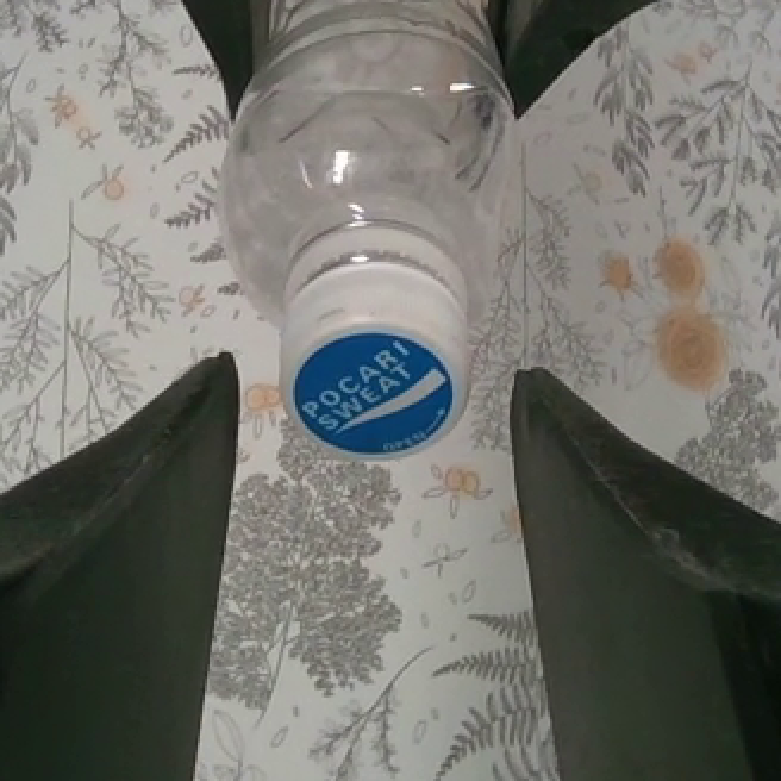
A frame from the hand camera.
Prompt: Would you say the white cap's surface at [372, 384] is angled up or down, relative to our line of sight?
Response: Down.

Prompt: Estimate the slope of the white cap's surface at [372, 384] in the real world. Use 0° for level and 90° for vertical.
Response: 48 deg.

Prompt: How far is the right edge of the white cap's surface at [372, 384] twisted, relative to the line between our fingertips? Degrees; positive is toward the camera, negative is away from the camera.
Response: -4

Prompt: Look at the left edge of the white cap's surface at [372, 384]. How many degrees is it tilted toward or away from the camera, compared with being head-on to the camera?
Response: Toward the camera by 4 deg.

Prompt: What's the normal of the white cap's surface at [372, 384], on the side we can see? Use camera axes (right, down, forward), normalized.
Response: [0.06, 0.63, -0.77]

